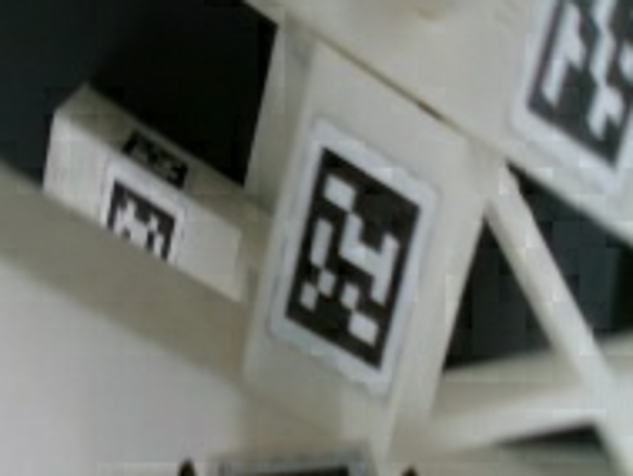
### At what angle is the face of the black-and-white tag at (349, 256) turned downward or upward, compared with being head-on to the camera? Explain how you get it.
Normal (right, down, forward): x=0.16, y=0.20, z=-0.97
Result: 13 degrees downward.

